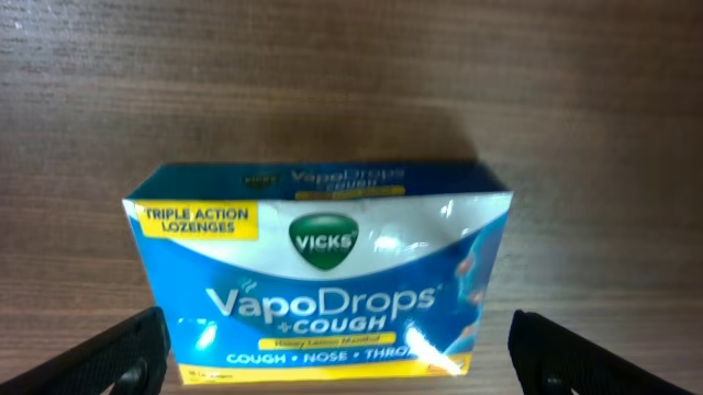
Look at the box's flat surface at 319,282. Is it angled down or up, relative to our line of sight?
down
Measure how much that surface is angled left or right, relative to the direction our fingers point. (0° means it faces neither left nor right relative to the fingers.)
4 deg right
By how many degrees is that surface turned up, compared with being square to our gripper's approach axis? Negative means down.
-2
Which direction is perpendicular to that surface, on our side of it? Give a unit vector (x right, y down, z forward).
[0.06, 0.45, -0.89]
